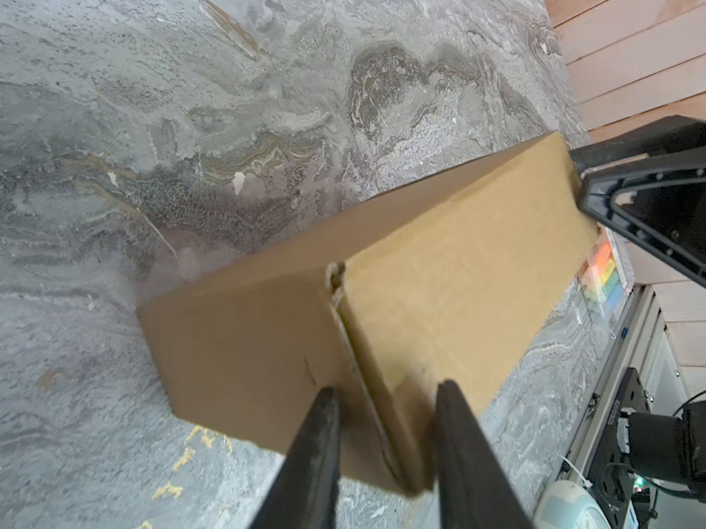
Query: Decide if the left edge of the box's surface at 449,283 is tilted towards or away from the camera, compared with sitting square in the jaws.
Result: towards the camera
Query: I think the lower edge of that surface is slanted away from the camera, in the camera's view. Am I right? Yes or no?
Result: no
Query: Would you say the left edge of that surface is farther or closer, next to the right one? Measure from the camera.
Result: closer
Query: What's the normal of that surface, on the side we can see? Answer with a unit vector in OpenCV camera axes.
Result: x=0.66, y=-0.10, z=-0.75
